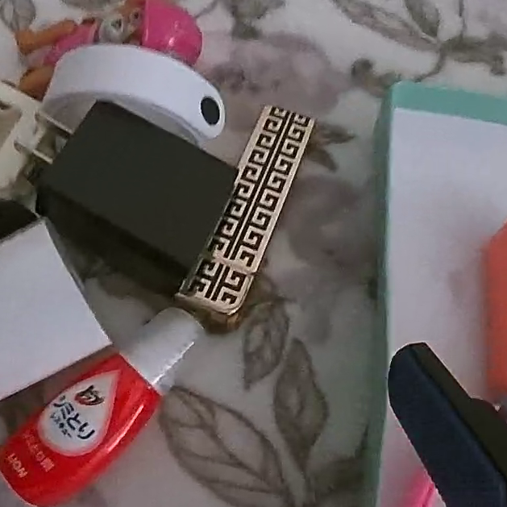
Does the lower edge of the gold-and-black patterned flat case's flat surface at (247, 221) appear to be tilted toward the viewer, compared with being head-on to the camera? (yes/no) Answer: yes
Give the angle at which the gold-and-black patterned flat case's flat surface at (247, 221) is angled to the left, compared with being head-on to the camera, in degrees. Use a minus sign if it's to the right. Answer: -4
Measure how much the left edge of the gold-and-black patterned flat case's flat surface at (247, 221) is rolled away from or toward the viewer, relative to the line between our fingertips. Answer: away by 3 degrees
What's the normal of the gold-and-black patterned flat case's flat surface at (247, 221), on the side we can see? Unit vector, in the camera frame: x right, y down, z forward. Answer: (0.07, -0.36, -0.93)
